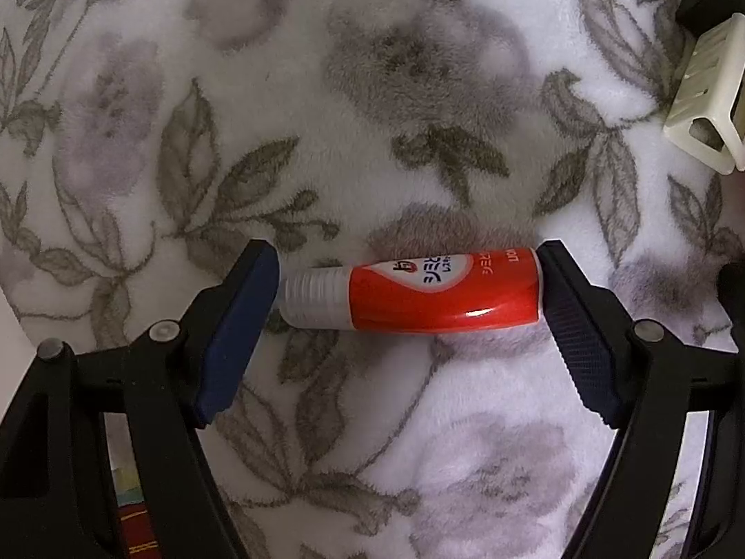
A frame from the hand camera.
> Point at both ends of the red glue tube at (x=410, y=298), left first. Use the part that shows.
(x=278, y=302) and (x=541, y=282)
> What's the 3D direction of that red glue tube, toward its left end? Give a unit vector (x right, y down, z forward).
(-0.96, 0.07, 0.26)
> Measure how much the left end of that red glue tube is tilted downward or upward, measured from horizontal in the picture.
Downward by 4 degrees
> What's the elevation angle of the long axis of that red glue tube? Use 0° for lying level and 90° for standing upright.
10 degrees
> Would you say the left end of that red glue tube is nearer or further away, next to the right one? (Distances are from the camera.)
Further away
